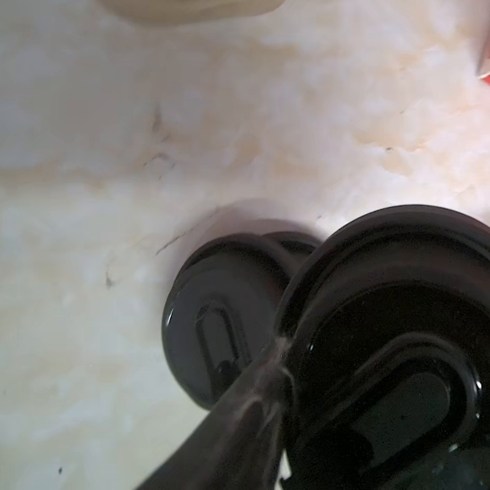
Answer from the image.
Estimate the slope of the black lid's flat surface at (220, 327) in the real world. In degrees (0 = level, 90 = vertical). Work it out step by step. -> Normal (right, down, forward): x=-0.58, y=0.20, z=-0.79
Up: x=-0.08, y=0.17, z=-0.98
Result: 31°.
